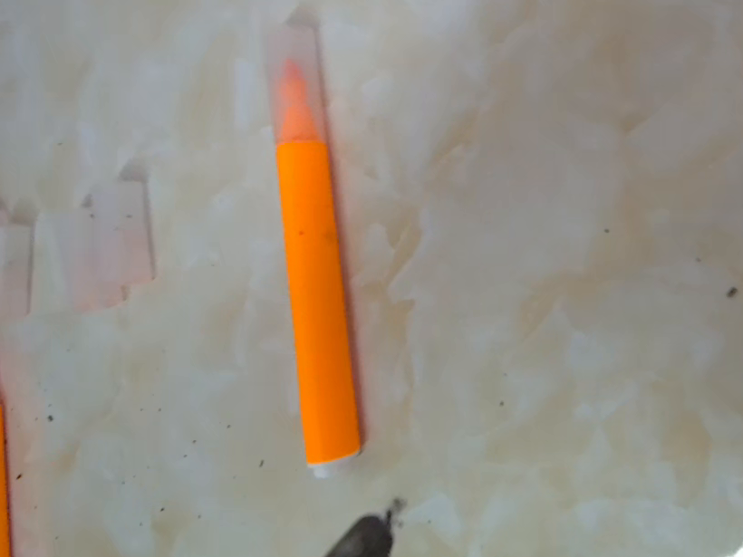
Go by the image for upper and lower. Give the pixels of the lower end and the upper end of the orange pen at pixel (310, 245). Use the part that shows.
(334, 470) and (288, 23)

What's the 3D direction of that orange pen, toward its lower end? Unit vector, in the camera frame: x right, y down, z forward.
[0.13, 0.99, -0.03]

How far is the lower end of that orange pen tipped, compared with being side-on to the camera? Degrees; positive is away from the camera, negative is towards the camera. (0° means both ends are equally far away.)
-6

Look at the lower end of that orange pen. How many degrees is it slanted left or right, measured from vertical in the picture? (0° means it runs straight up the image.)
right by 6 degrees

